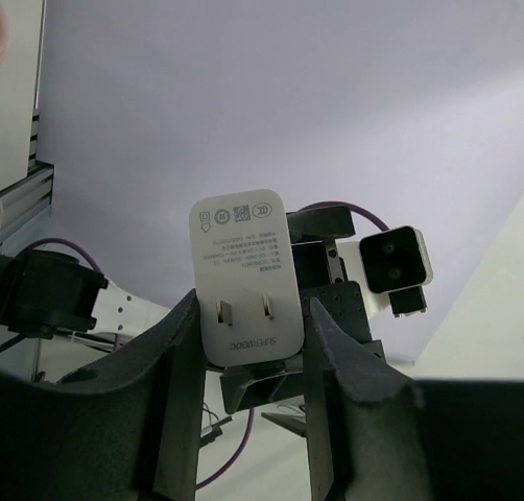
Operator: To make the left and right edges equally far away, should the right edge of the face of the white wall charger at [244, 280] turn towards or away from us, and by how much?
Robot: Turn it 5 degrees away from us
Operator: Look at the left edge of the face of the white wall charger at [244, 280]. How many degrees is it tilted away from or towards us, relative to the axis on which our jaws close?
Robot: 0 degrees
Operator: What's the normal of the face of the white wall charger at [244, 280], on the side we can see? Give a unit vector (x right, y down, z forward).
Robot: [-0.04, -0.18, -0.98]
